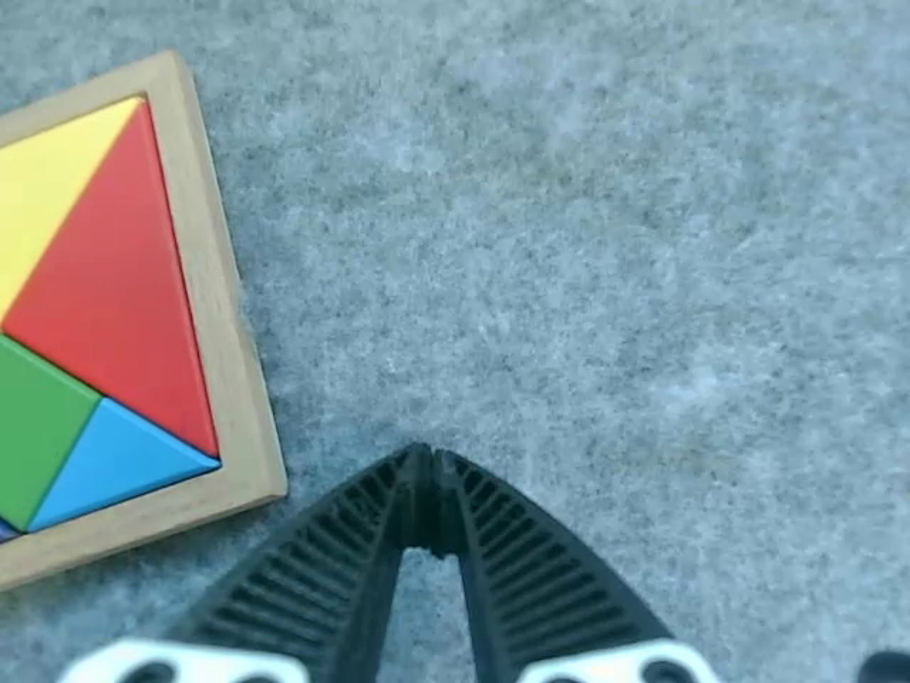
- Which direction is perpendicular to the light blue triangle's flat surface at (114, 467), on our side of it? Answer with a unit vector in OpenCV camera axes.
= x=-0.16, y=-0.19, z=-0.97
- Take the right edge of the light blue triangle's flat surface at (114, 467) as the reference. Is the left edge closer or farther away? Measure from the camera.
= Farther away.
